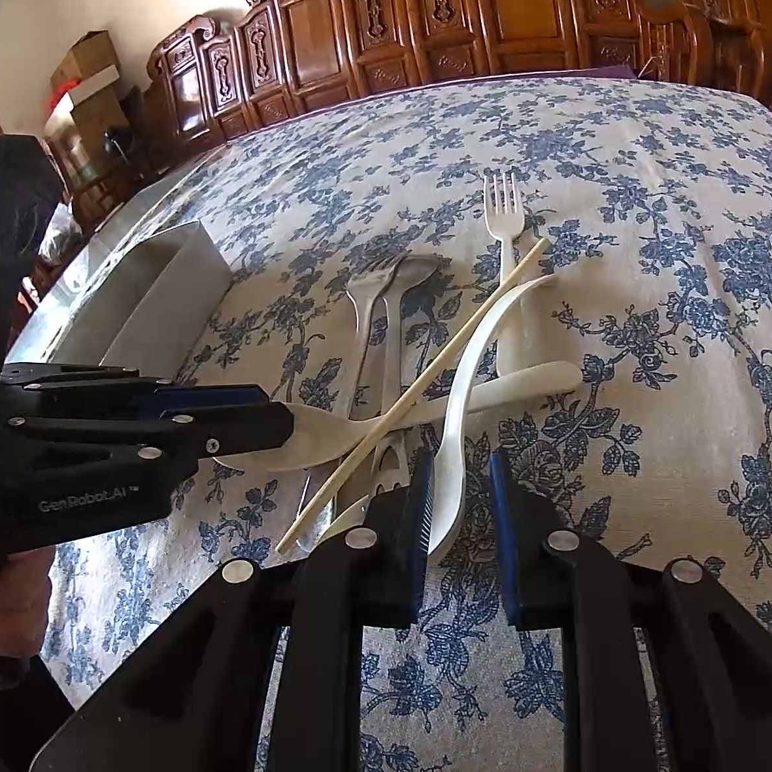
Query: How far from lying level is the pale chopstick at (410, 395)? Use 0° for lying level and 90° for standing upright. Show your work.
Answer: Ends: upper (547, 239); lower (277, 551)
Axis, lower to upper (right, down, forward): [0.65, -0.72, 0.22]
Up: [-0.33, -0.56, -0.76]
Result: 2°
